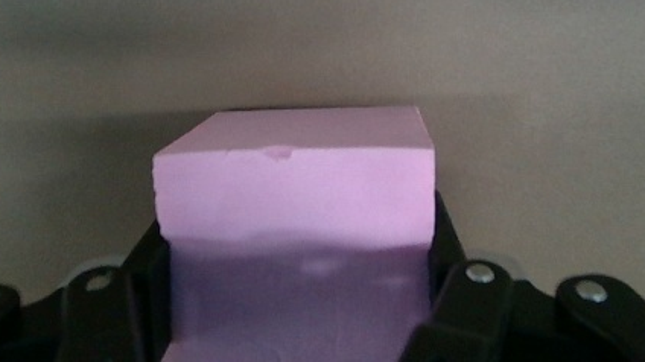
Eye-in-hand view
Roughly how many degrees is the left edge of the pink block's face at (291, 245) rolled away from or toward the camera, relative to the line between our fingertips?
Away by 2°.
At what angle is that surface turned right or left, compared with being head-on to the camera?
Left by 7°.
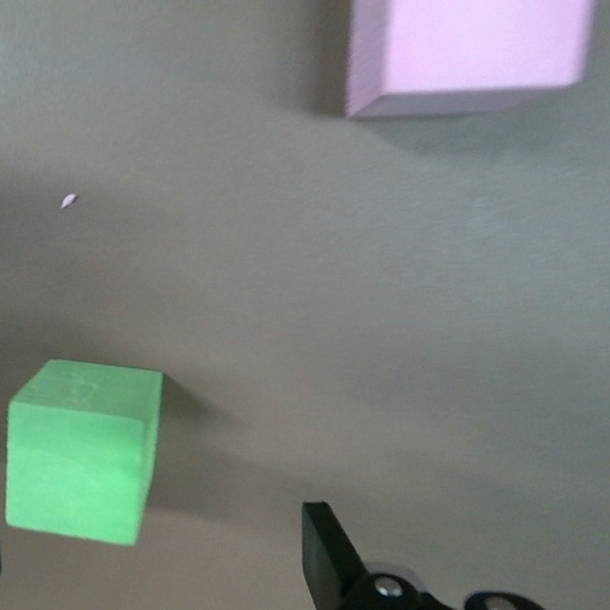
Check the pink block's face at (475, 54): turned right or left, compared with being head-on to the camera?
Right.
